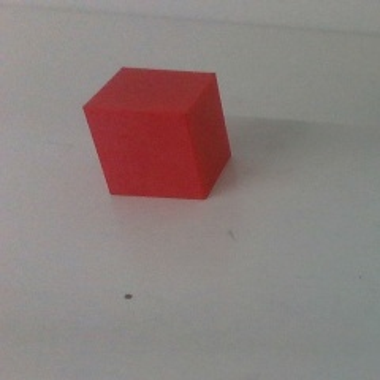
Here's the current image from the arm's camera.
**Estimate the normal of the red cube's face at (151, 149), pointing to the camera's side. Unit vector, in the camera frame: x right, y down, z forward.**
[-0.31, 0.53, -0.79]

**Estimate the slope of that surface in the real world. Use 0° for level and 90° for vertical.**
89°.

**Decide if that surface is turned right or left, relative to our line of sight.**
Left.

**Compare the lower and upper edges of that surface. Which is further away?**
Lower.

